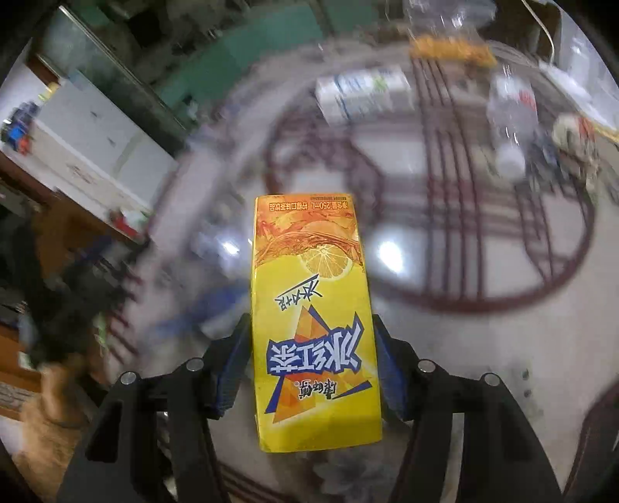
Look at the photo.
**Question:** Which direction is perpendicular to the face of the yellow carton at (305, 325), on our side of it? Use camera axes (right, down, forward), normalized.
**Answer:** (-0.01, -0.45, -0.89)

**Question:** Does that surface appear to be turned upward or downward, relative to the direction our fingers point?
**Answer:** up

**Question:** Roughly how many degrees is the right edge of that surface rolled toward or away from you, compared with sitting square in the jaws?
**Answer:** 0 deg

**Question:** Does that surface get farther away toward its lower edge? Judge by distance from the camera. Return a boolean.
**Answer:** false

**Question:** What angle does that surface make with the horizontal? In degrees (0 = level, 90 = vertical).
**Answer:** 20 deg

